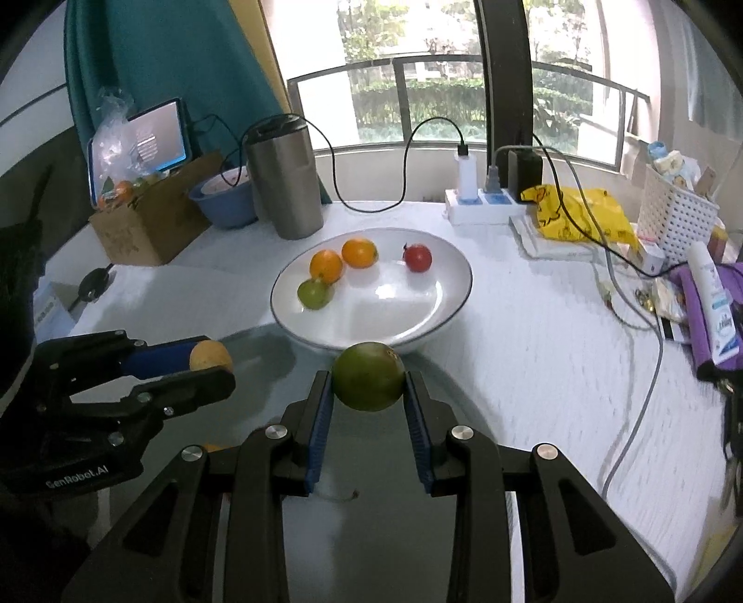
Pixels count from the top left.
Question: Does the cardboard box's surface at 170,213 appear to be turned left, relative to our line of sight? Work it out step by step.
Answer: Normal (right, down, forward): (0.96, 0.09, -0.25)
Result: no

